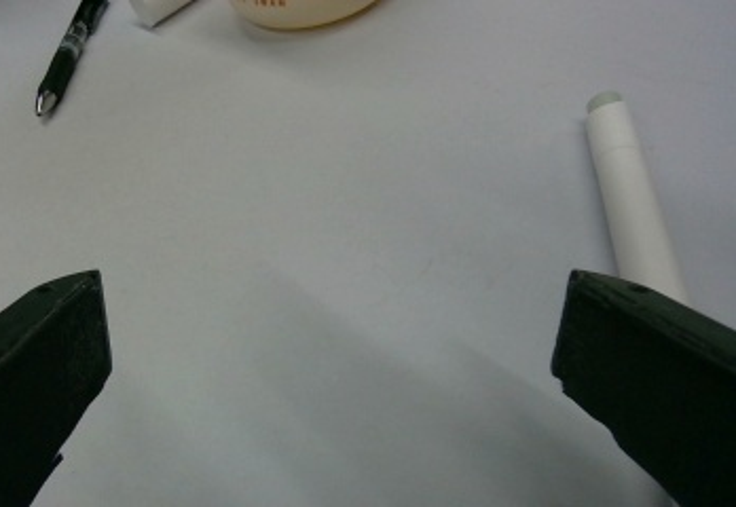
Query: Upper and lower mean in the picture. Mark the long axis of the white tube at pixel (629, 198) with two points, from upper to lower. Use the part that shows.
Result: (598, 94) and (661, 306)
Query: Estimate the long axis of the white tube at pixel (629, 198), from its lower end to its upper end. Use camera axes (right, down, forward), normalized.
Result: [0.07, -0.84, 0.54]
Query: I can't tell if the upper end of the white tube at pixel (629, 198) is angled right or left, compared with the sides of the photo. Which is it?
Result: left
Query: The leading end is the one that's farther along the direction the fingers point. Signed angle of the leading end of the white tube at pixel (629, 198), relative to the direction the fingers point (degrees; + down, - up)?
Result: -41
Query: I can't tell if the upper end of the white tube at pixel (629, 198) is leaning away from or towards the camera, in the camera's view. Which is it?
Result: away
